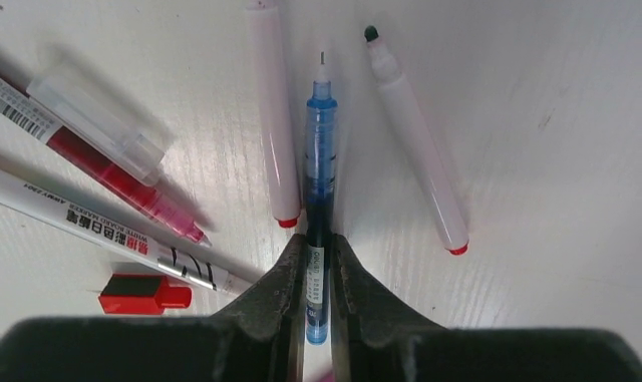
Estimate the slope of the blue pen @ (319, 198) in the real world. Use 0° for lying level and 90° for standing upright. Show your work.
Ends: upper (321, 52); lower (317, 344)
Axis, lower to upper (right, down, forward): (0.01, -0.85, -0.53)
Up: (-0.02, 0.56, -0.83)
Result: 2 degrees
